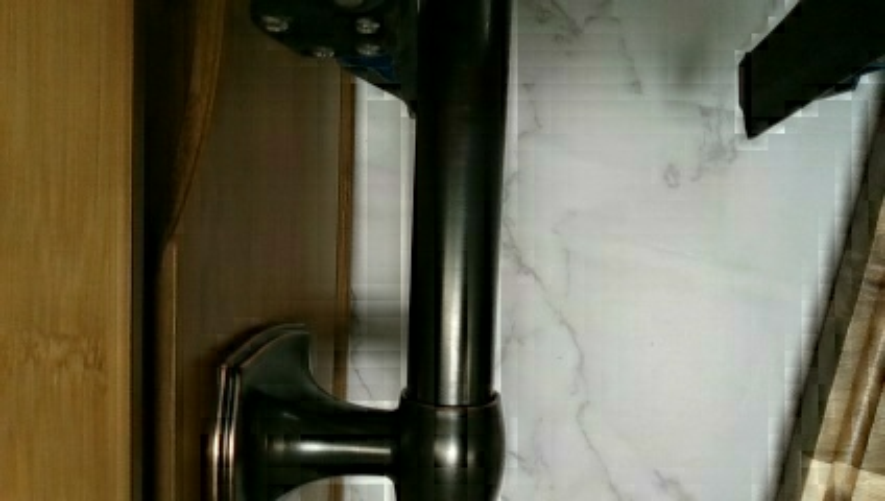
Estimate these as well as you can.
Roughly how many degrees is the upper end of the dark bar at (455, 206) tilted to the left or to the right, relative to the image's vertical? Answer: 2 deg to the right.
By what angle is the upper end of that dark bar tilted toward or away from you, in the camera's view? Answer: 2 deg toward me.
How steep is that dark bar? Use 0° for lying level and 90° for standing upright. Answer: 1 deg.
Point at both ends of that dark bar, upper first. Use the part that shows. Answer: (462, 0) and (449, 404)
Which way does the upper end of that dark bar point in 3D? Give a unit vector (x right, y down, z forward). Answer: [0.03, -0.99, -0.10]
